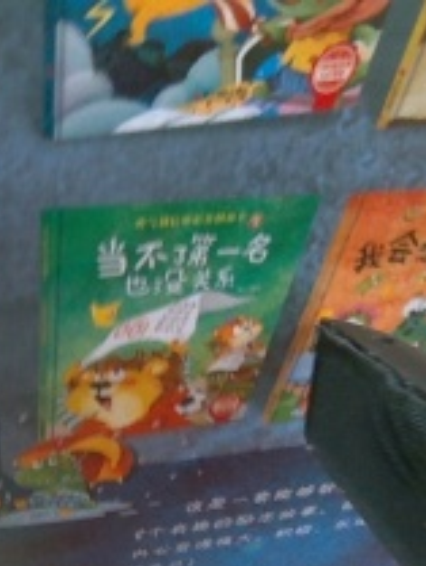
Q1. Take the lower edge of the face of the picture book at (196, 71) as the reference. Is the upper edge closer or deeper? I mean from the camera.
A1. Closer

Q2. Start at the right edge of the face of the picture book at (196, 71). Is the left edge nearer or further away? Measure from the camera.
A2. Nearer

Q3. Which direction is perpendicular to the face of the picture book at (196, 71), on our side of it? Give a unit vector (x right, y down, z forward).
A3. [0.34, 0.56, -0.76]

